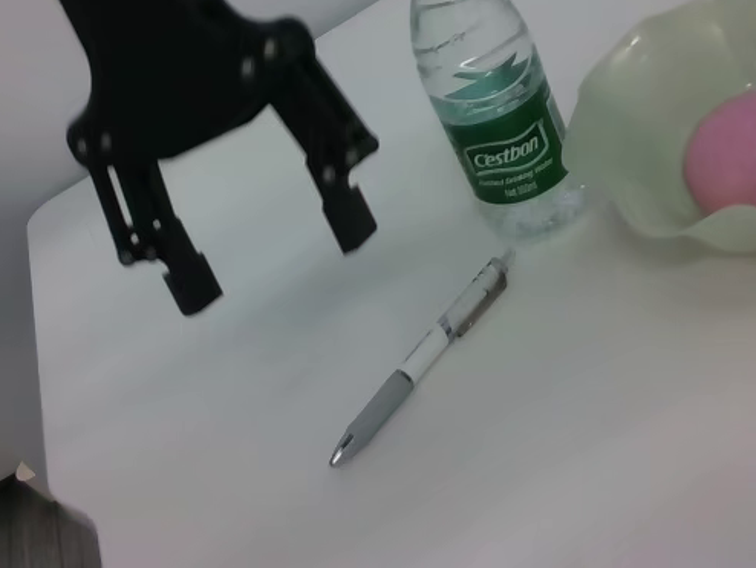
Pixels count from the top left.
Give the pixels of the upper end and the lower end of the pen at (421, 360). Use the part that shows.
(509, 259) and (330, 465)
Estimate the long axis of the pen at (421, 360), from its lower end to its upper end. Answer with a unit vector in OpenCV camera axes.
(0.64, -0.68, 0.36)
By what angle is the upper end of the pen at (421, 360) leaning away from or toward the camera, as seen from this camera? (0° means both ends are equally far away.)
20° away
